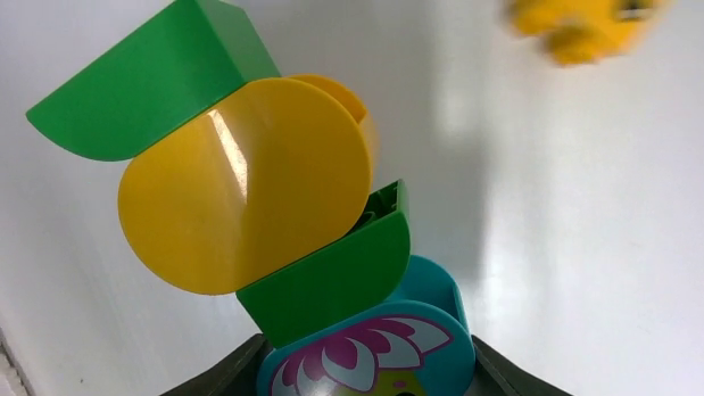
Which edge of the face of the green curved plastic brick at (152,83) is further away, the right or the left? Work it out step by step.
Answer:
Normal (right, down, forward): x=-0.09, y=0.24, z=-0.97
Result: Left
